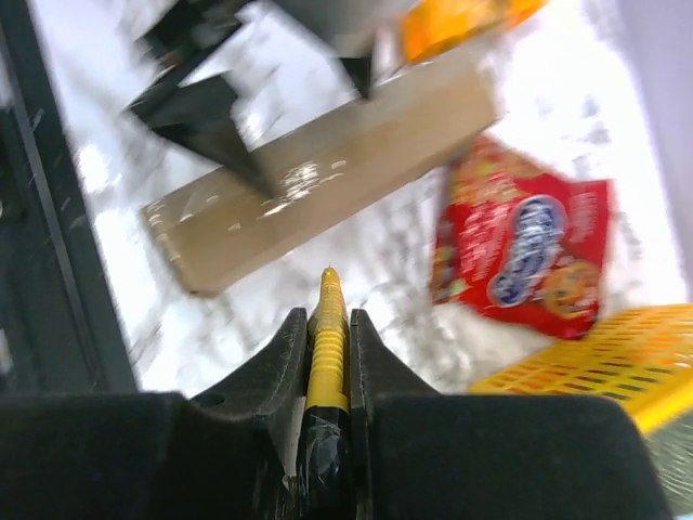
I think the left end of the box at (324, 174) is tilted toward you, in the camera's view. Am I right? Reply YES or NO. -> YES
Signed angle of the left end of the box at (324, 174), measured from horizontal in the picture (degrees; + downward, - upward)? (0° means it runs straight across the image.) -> 31
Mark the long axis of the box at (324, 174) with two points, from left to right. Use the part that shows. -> (170, 267) and (485, 78)
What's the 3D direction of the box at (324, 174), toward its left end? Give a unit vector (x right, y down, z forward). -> [-0.80, 0.54, -0.25]
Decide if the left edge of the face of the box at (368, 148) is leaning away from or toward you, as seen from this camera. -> toward
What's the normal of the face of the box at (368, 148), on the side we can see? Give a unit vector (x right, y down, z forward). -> [0.28, -0.03, -0.96]
